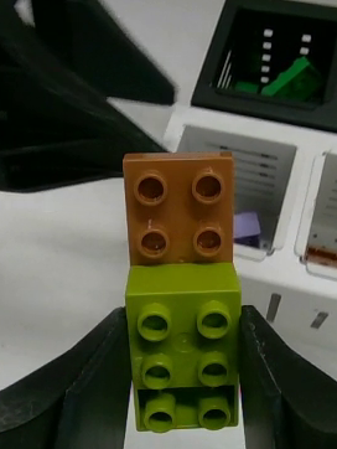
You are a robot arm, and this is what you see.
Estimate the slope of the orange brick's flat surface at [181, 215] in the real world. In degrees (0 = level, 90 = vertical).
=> 39 degrees.
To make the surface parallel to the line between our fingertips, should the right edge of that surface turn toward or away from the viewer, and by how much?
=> Turn it toward the viewer by 4 degrees.
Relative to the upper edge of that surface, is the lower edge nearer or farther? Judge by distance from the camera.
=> Farther.
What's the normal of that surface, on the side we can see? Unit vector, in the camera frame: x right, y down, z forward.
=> x=-0.01, y=0.23, z=-0.97
